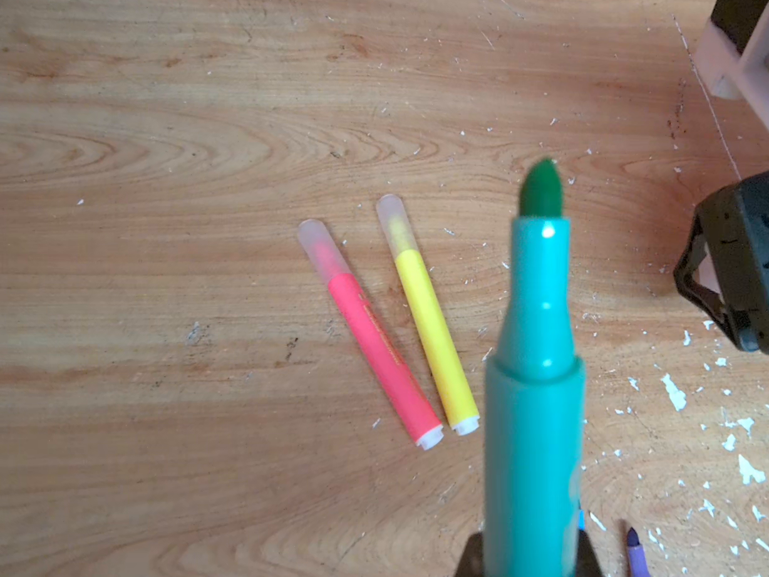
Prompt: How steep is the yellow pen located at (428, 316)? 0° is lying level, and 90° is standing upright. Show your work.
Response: Ends: lower (470, 432); upper (385, 195)
Axis, upper to lower (right, down, forward): [0.29, 0.86, -0.41]
Up: [-0.15, -0.39, -0.91]
Result: 0°

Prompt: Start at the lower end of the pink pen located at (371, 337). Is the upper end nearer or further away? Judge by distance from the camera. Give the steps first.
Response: Ends: upper (305, 221); lower (434, 445)
Axis, lower to upper (right, down, forward): [-0.47, -0.78, 0.42]
Result: Further away

